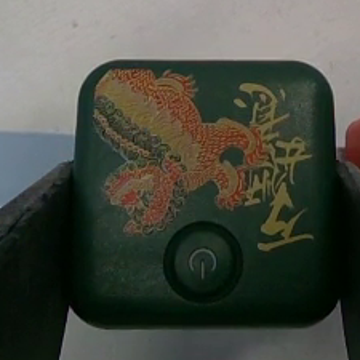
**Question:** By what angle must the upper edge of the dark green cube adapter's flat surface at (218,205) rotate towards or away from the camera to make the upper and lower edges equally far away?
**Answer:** Turn it towards the camera by 3 degrees

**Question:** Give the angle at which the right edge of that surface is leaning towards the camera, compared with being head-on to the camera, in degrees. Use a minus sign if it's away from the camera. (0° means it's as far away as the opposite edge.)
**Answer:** 1

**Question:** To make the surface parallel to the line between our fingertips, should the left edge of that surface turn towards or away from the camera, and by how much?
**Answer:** Turn it away from the camera by 1 degree

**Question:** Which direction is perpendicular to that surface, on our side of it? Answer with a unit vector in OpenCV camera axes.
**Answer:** x=-0.07, y=-0.10, z=-0.99

